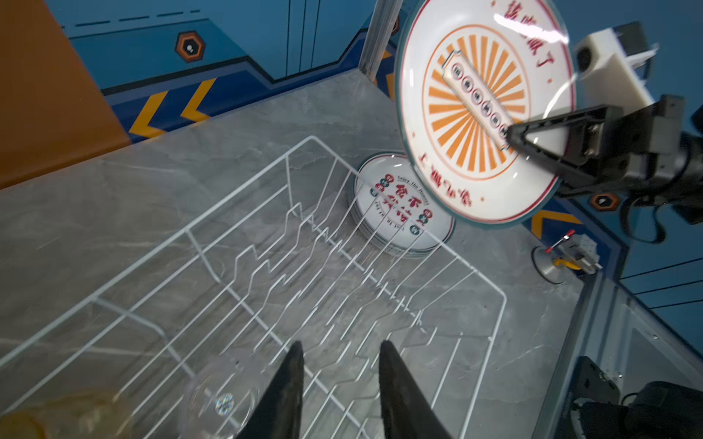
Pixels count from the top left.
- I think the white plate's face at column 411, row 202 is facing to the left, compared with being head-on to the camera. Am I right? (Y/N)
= N
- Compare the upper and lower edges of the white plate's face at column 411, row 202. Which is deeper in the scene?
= upper
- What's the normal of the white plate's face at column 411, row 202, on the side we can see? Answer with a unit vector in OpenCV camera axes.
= [0.29, -0.48, -0.83]
